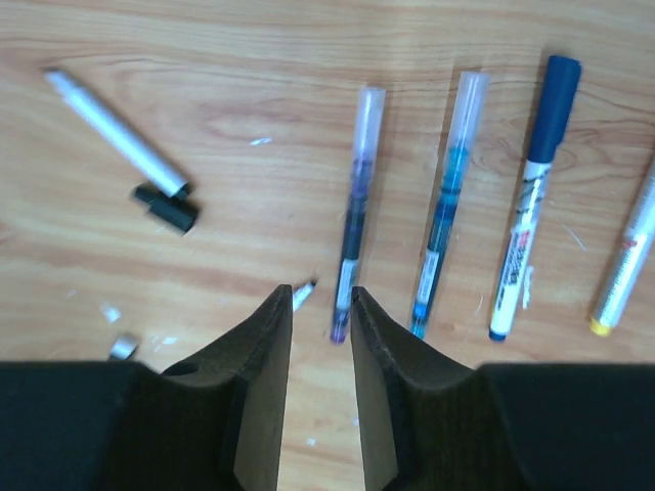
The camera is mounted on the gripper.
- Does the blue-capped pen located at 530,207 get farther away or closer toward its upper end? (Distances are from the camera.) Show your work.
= Ends: upper 568,56; lower 495,341
Axis, lower to upper (right, down, forward): (0.01, -0.89, -0.46)
Result: Closer.
